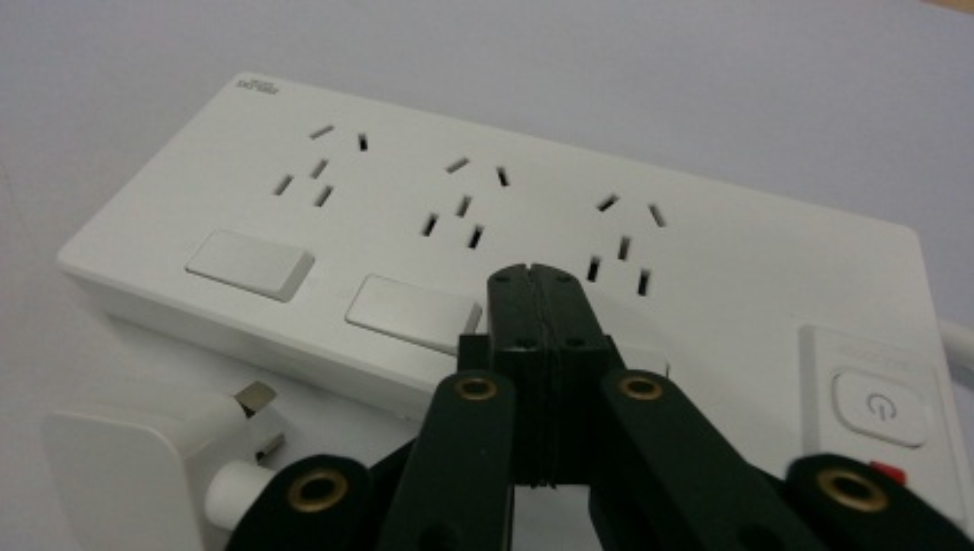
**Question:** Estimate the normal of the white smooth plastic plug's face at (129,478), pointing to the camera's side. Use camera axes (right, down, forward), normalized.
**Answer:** x=-0.27, y=0.24, z=-0.93

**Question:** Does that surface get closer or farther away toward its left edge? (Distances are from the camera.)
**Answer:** farther away

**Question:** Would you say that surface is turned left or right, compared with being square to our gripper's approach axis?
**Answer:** left

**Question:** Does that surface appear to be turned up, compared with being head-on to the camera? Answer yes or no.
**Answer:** no

